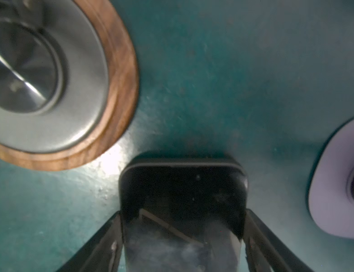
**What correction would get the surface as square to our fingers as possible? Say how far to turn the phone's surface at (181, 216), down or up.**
turn it down by 19 degrees

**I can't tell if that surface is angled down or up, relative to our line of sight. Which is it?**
down

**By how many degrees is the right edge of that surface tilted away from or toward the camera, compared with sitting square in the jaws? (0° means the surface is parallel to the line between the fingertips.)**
0 degrees

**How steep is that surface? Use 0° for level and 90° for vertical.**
5 degrees

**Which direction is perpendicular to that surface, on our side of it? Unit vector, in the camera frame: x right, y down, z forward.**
[-0.03, 0.16, -0.99]

